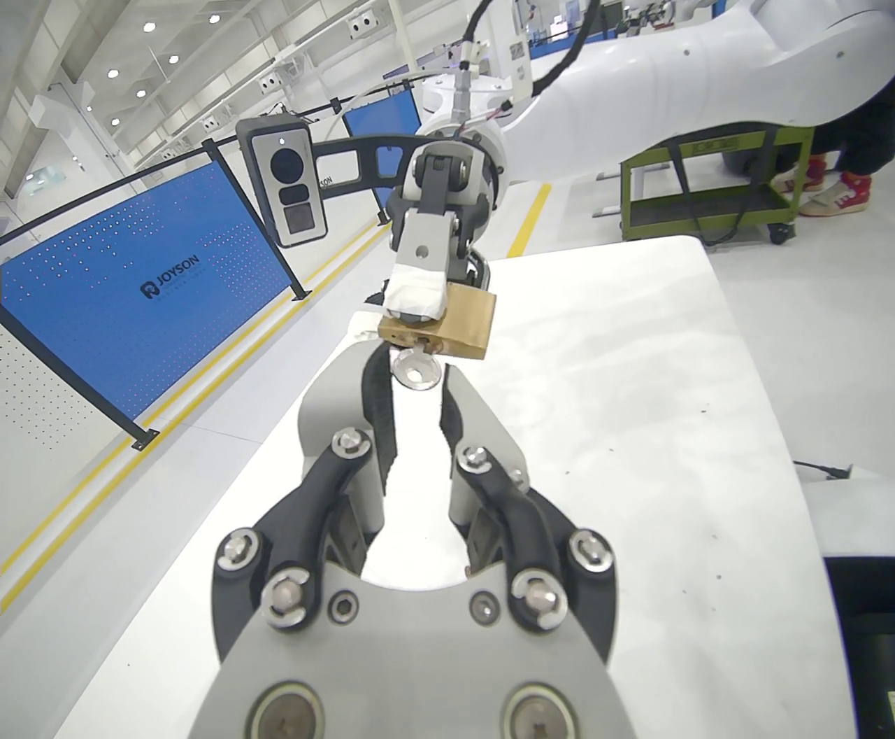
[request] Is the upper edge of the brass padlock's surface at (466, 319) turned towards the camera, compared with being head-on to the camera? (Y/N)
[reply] N
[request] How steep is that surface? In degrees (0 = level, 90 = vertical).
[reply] 40°
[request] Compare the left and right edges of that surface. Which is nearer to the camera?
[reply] left
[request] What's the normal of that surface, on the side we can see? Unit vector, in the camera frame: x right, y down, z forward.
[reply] x=0.28, y=-0.41, z=-0.87
